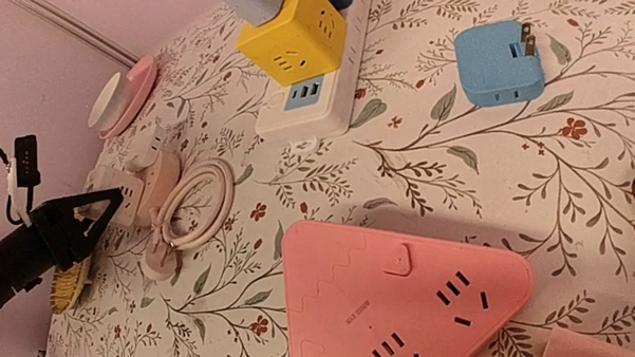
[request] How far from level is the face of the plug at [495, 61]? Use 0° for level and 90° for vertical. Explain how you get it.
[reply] Normal (right, down, forward): [-0.56, -0.42, -0.71]
Up: [-0.56, -0.43, -0.71]
Result: 1°
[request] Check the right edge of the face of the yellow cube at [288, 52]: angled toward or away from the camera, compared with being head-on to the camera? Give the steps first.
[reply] Normal (right, down, forward): [-0.18, 0.90, -0.41]
Result: toward
